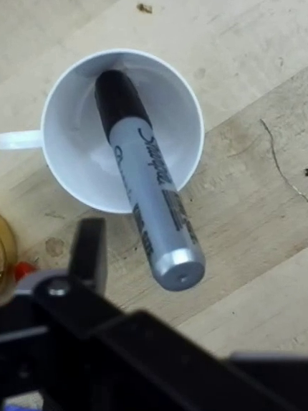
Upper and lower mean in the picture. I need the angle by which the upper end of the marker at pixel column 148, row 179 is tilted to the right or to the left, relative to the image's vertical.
20 degrees left
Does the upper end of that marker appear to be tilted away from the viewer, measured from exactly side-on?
yes
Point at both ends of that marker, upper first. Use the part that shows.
column 108, row 70 and column 187, row 288
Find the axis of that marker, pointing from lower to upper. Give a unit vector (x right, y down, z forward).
(-0.25, -0.70, 0.67)
